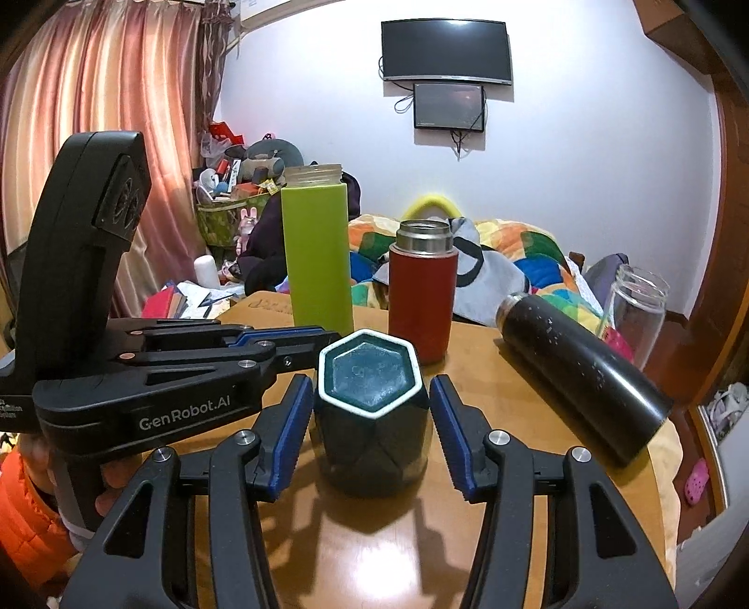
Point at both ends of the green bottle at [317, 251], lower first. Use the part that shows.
[323, 338] and [314, 165]
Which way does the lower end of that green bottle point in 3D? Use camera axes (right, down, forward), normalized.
[-0.02, 0.90, 0.44]
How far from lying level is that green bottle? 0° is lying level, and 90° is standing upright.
90 degrees.
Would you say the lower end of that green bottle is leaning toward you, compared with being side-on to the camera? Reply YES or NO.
NO
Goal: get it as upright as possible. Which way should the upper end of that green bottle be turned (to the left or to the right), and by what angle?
0 degrees.
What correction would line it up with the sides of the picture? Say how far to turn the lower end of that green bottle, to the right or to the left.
Turn it left by 3 degrees.
